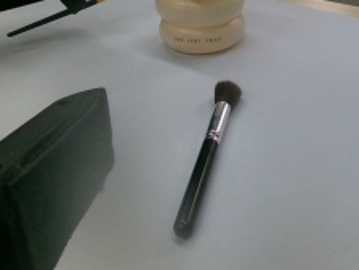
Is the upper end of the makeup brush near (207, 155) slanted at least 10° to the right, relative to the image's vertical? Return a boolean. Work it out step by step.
Ends: upper (232, 81); lower (179, 236)
Result: true
